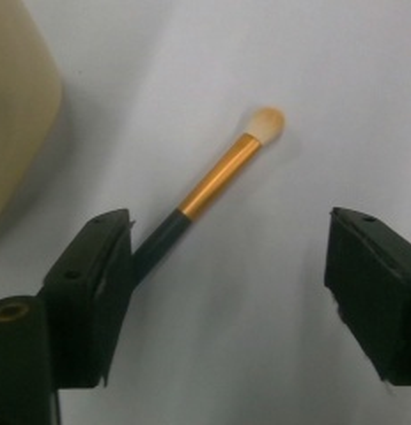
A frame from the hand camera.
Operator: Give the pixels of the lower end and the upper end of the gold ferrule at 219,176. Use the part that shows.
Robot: 185,214 and 254,137
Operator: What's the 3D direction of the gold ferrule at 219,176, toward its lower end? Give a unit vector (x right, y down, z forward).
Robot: [-0.66, 0.74, -0.13]
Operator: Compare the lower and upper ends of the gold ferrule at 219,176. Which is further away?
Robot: the upper end
